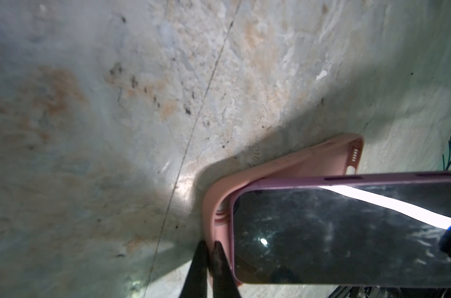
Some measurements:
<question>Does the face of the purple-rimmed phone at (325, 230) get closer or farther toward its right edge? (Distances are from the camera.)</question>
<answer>farther</answer>
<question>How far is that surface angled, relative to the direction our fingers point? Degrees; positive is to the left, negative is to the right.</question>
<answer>0</answer>
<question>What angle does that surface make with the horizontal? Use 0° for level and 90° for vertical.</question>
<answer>28 deg</answer>
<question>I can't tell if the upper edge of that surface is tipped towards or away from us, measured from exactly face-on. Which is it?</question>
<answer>towards</answer>
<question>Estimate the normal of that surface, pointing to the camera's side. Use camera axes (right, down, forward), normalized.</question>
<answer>x=0.10, y=0.28, z=-0.96</answer>
